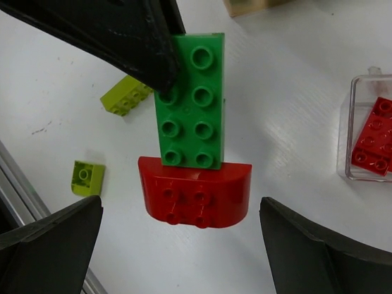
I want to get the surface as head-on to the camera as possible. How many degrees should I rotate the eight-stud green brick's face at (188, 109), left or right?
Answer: turn it right by 10°
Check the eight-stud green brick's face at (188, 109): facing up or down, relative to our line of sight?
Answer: down
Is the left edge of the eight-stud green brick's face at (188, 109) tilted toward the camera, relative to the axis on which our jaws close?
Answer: nope
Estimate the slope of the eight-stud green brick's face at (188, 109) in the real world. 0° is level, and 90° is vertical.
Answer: 33°
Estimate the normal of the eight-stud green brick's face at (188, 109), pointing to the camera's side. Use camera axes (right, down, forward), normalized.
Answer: [-0.15, 0.44, -0.89]
